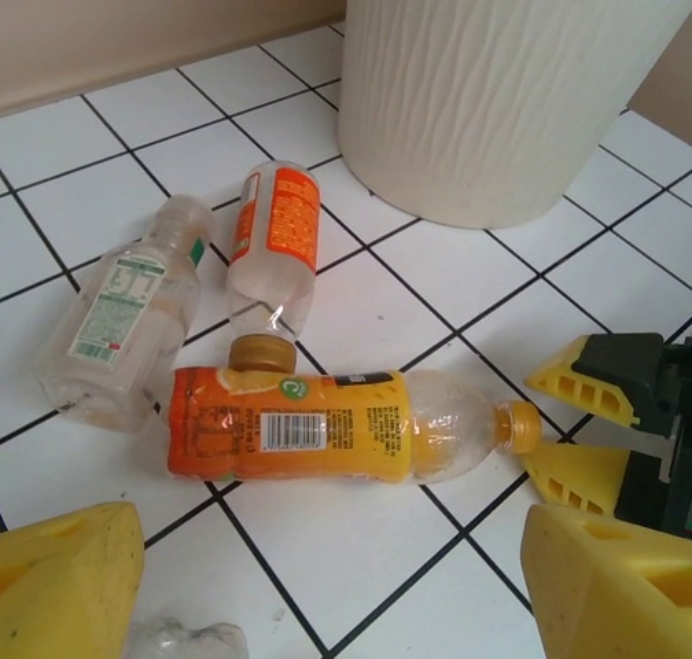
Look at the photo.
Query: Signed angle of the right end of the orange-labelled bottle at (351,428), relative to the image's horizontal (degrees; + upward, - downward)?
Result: 0
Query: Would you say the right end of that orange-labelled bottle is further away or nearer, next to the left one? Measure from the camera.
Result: Further away
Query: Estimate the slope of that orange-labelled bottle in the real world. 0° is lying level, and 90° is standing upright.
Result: 3°
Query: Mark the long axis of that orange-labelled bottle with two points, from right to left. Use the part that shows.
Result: (540,428) and (168,427)
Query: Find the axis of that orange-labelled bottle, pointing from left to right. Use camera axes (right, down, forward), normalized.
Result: x=0.98, y=0.03, z=0.21
